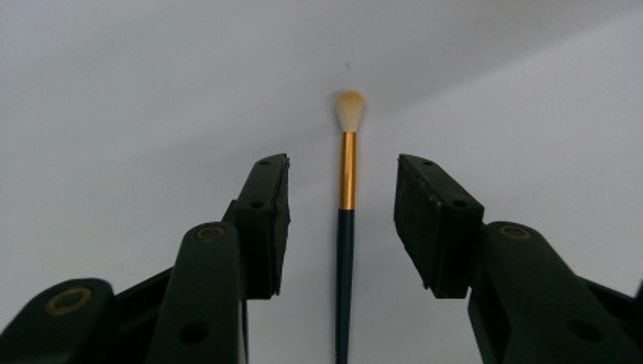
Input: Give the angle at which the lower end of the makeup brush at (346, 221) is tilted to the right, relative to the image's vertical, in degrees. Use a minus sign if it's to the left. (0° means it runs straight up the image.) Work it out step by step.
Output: Ends: lower (341, 363); upper (351, 91)
Result: -2
